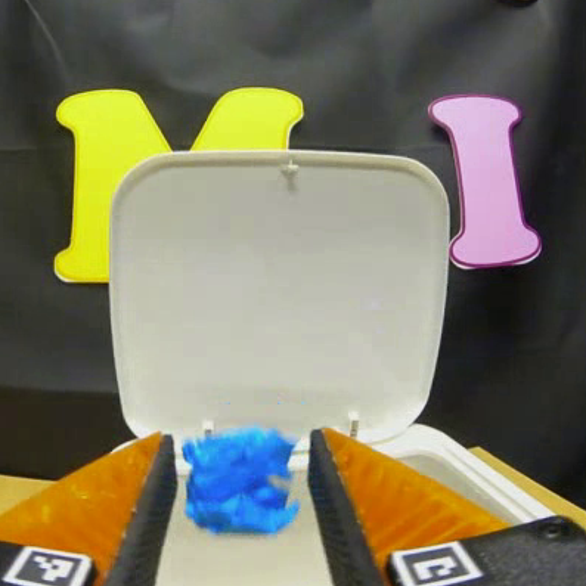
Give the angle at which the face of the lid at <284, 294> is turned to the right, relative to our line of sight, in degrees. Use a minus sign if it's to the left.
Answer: 7
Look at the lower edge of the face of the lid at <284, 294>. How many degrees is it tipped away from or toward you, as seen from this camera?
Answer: Away by 15°
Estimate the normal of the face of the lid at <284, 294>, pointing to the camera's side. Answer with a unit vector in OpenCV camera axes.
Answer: x=0.14, y=0.26, z=-0.96
